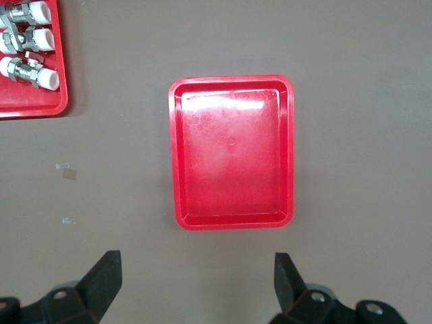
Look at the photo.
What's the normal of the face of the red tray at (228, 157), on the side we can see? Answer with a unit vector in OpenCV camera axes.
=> [0.00, 0.12, -0.99]
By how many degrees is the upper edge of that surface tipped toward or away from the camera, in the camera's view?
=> Toward by 6 degrees.
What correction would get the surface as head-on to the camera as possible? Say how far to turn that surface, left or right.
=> Turn it left by 2 degrees.
